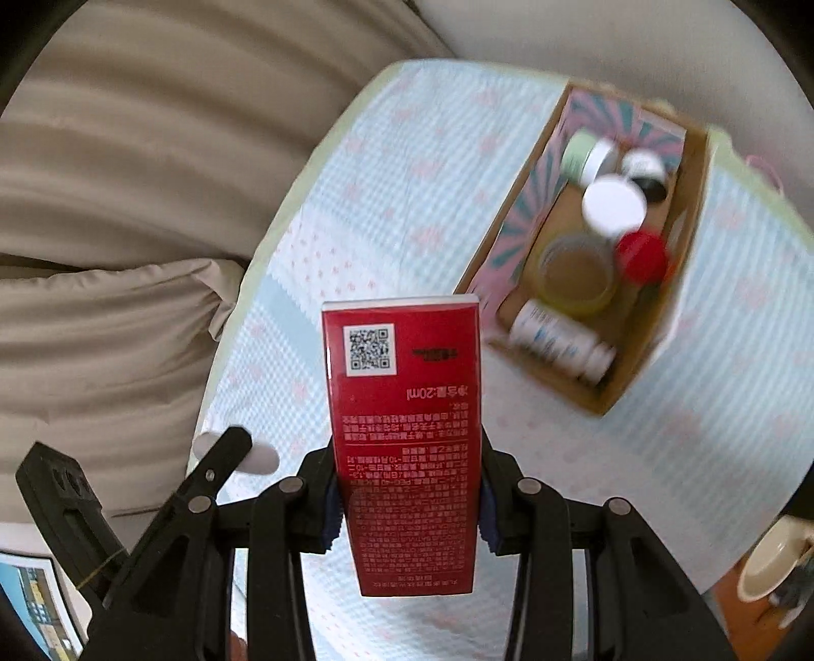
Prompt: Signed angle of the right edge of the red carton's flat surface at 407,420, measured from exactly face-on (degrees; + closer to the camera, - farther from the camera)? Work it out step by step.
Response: Normal (right, down, forward): [-0.03, 0.05, -1.00]
Result: 2

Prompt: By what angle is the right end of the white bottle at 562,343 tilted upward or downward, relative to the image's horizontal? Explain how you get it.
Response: Ends: right 606,372; left 517,314
Result: 33° down.

